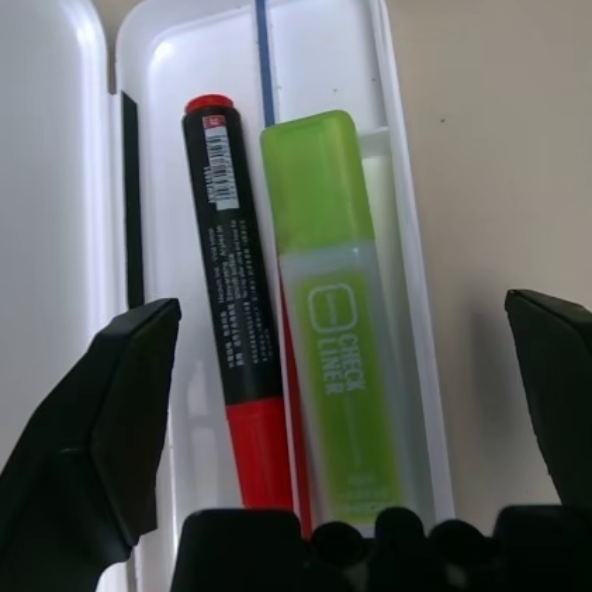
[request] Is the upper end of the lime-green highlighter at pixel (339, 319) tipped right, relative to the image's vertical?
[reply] no
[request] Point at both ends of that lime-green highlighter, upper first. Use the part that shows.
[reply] (308, 115) and (371, 531)
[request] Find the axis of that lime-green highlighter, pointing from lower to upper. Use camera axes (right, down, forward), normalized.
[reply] x=-0.15, y=-0.99, z=0.03
